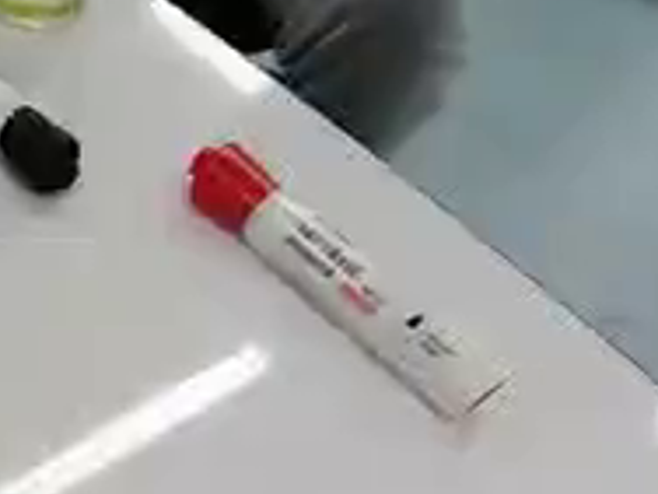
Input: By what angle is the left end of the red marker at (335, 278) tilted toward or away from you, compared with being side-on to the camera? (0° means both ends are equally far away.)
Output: 15° away
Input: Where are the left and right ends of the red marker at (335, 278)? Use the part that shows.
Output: (197, 155) and (476, 407)
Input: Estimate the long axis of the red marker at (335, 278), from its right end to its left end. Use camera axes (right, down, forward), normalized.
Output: x=-0.70, y=-0.66, z=0.27
